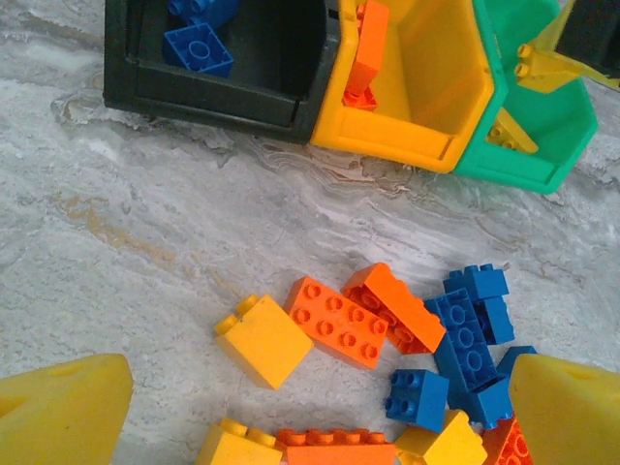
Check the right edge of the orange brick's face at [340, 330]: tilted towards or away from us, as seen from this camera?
away

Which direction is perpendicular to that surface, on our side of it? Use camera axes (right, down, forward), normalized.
x=0.38, y=-0.27, z=-0.89

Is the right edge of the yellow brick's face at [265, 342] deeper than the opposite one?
yes

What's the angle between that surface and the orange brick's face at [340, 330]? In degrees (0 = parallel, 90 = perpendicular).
3 degrees

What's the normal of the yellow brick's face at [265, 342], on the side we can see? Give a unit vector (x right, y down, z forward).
x=0.41, y=-0.30, z=-0.86

